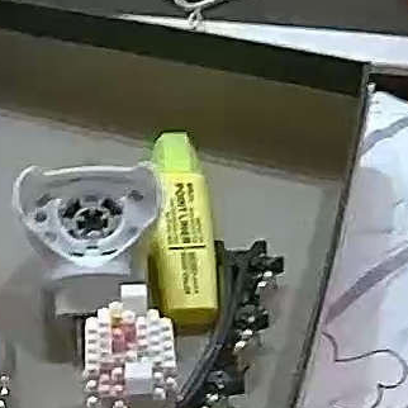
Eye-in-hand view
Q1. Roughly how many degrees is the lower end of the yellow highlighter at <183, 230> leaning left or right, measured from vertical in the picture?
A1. 3 degrees right

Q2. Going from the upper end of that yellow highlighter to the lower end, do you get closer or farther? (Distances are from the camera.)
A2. Closer

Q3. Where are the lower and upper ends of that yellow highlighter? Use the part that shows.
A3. <186, 328> and <178, 131>

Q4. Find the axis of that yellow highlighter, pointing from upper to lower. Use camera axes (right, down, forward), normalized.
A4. [0.06, 0.74, -0.67]

